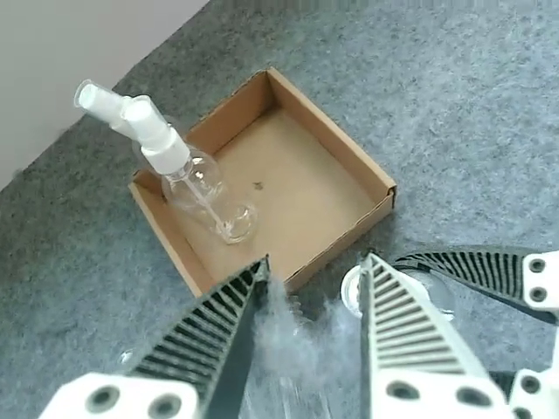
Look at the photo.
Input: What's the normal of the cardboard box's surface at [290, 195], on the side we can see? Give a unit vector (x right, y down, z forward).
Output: (-0.27, -0.33, -0.90)
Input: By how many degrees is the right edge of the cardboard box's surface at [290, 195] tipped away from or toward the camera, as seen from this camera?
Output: 15 degrees toward
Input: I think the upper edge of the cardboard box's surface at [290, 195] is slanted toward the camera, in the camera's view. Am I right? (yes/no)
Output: no
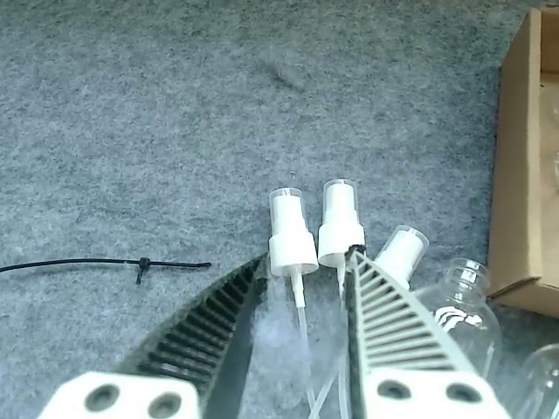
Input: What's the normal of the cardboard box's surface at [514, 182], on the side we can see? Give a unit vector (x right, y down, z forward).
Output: (-0.97, -0.20, 0.17)
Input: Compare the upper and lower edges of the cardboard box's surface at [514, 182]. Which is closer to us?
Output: lower
